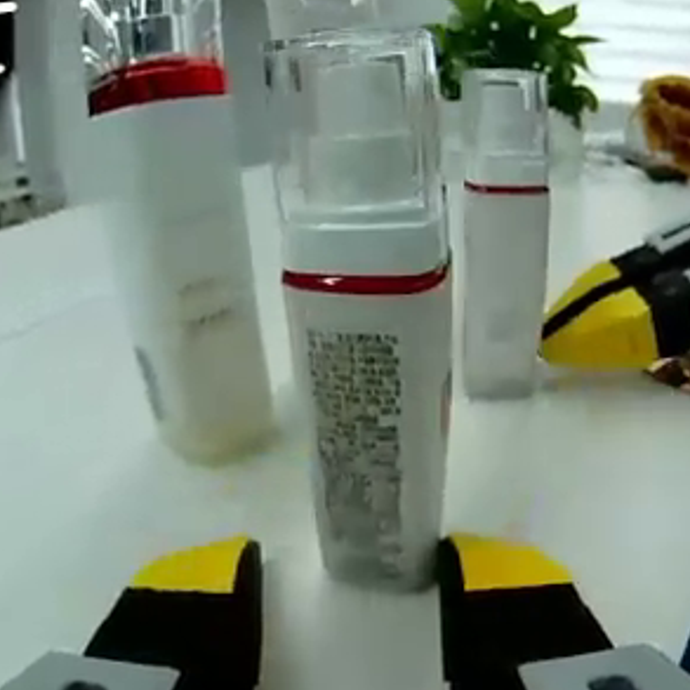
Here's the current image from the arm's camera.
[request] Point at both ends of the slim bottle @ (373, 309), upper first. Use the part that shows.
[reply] (355, 31) and (383, 589)
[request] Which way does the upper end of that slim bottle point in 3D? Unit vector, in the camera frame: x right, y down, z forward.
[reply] x=-0.07, y=-0.92, z=-0.40
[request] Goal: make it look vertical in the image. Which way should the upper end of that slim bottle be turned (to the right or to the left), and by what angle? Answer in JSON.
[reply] {"turn": "right", "degrees": 3}
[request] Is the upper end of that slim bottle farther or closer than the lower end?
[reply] Closer
